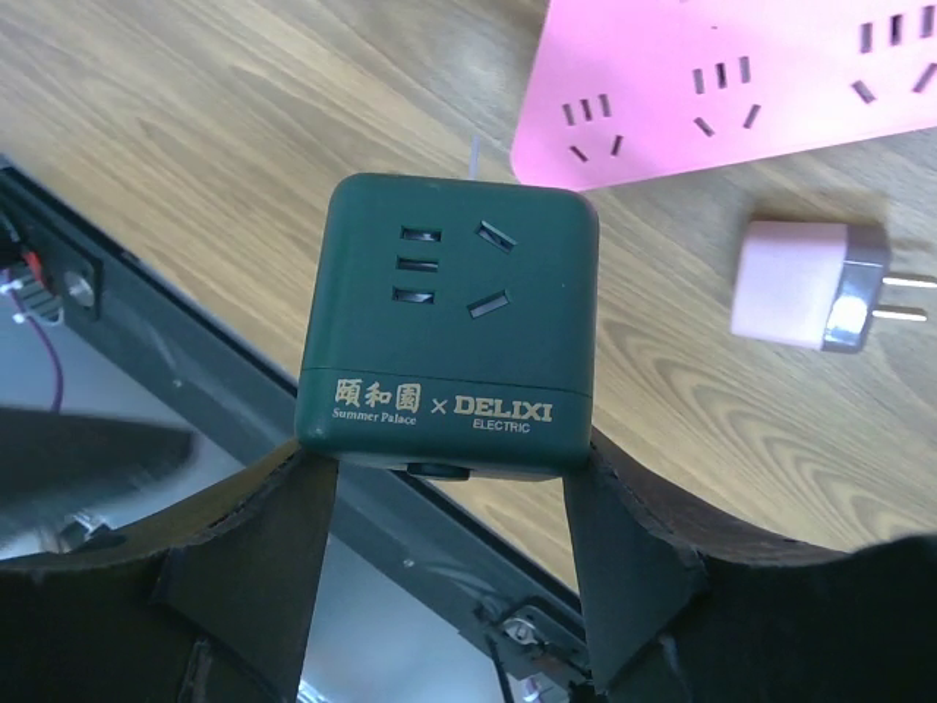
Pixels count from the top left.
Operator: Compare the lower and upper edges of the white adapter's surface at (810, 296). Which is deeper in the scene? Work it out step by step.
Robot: Normal (right, down, forward): [-0.47, 0.51, -0.72]
Result: lower
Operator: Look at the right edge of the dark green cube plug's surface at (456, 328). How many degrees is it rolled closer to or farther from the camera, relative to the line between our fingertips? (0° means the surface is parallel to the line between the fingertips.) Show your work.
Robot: Normal (right, down, forward): [0.02, -0.23, -0.97]
Line between the fingertips: [1.00, -0.01, -0.01]
Result: farther by 2°
